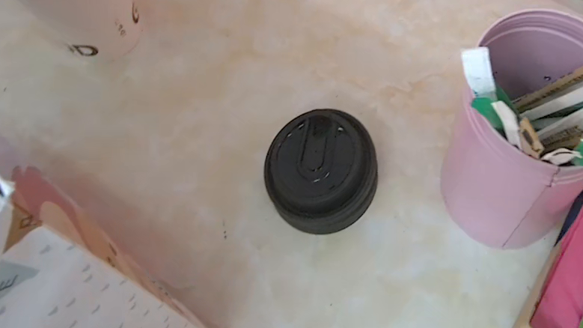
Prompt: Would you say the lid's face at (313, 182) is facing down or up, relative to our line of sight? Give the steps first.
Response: Normal (right, down, forward): (-0.24, -0.32, -0.92)
Result: up

